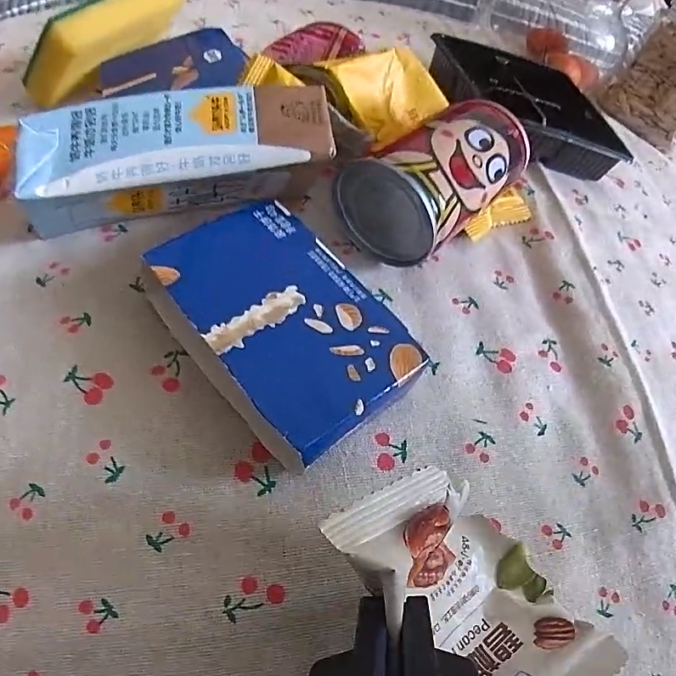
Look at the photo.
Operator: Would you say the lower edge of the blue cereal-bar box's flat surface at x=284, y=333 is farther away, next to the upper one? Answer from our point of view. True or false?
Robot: False.
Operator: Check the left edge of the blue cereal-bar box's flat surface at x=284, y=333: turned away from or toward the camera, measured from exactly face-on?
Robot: Toward.
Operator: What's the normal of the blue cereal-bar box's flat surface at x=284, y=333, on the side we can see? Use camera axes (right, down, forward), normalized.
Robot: (0.21, -0.56, -0.80)
